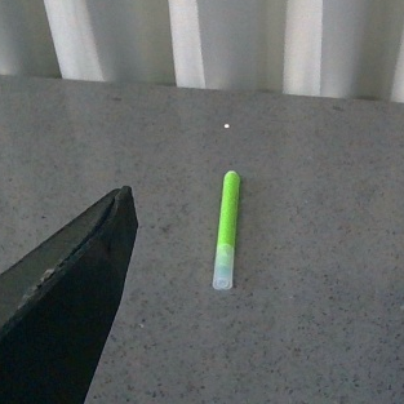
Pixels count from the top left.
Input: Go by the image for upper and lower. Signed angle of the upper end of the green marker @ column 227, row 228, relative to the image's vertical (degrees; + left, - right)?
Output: -5
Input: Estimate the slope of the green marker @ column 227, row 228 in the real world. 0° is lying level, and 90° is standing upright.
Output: 1 degree
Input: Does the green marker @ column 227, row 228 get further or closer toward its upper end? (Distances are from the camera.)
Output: further
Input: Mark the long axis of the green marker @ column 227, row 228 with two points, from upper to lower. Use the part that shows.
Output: column 232, row 170 and column 221, row 289
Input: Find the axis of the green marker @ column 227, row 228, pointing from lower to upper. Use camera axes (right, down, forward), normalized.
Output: (0.10, -0.69, 0.72)
